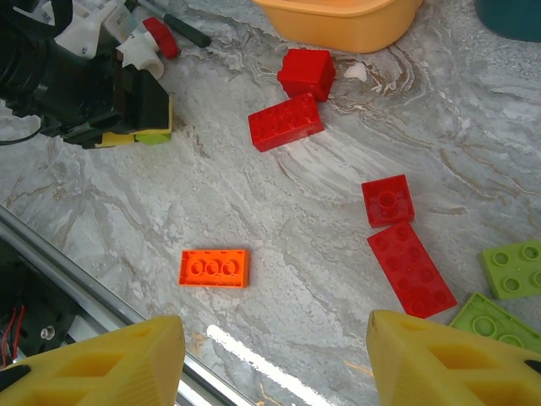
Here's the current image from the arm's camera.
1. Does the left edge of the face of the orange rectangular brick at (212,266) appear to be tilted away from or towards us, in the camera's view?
away
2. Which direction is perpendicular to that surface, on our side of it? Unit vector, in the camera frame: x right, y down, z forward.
x=-0.39, y=-0.25, z=-0.89
